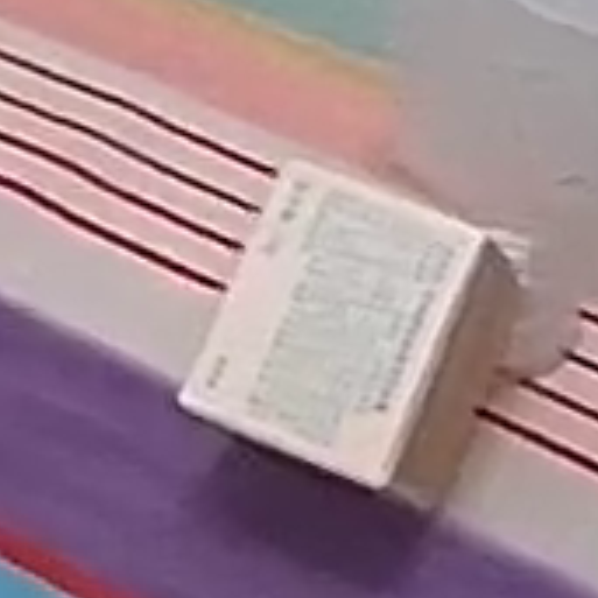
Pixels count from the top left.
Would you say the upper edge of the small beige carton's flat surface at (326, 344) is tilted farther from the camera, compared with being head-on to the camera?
yep

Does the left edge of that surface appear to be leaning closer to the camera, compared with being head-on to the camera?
nope

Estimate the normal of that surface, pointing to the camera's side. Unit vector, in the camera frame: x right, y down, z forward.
(-0.24, -0.23, -0.94)

